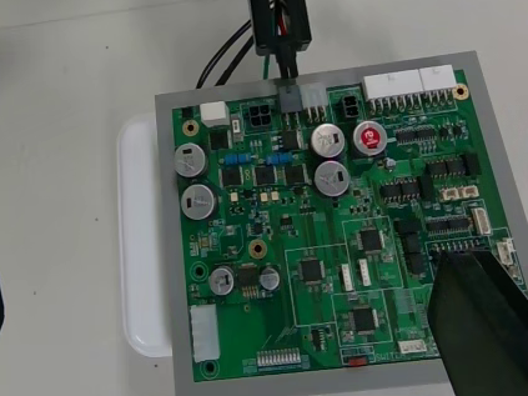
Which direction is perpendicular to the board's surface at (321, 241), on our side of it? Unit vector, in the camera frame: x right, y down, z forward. [-0.04, -0.03, -1.00]
